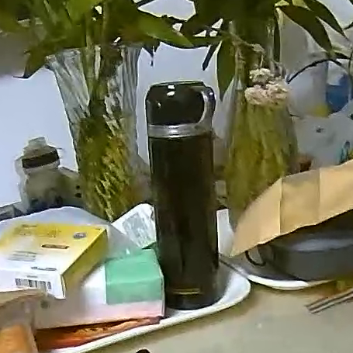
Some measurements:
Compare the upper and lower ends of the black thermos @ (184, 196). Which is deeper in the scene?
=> Lower
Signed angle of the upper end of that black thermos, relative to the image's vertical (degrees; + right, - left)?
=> -5
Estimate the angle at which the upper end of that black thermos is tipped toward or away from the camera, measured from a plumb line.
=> Away by 1 degree
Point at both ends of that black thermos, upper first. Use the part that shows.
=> (173, 81) and (195, 313)
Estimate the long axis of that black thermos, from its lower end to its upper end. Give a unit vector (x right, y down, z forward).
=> [-0.10, -0.97, -0.20]
